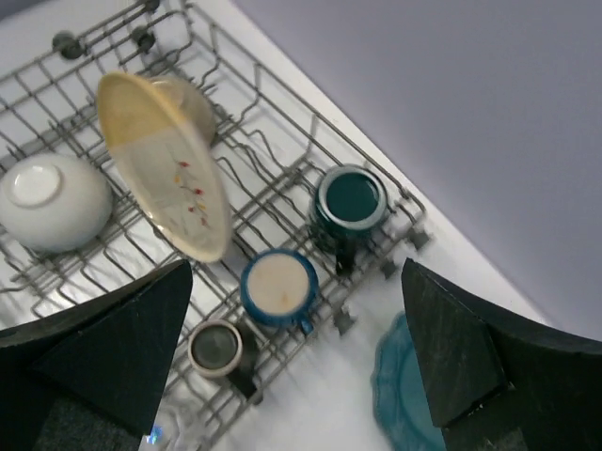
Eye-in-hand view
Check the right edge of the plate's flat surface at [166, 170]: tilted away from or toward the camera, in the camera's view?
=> toward
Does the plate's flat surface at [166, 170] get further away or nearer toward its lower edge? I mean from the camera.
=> further away
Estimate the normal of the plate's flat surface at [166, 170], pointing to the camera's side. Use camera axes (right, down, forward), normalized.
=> [-0.66, 0.49, -0.57]
